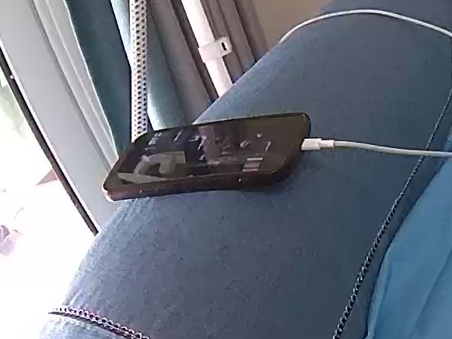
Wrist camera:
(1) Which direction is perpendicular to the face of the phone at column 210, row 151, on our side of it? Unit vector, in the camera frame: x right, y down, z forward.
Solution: [-0.31, -0.79, -0.53]
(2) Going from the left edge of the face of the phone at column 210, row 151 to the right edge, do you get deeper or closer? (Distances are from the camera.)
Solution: closer
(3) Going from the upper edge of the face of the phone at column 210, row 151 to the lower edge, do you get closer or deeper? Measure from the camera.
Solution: closer
